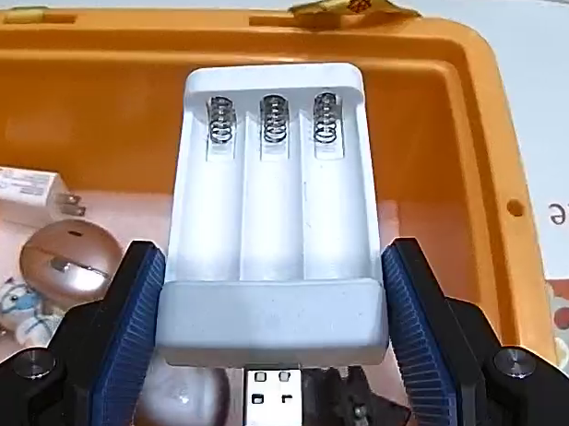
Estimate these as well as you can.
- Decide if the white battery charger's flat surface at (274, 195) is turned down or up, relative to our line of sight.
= up
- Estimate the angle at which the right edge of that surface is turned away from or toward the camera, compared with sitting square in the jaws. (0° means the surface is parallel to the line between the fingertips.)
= 3 degrees toward
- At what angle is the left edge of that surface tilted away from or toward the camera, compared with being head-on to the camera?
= 2 degrees away
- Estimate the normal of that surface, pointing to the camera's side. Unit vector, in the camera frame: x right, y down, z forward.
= x=-0.02, y=-0.46, z=-0.89
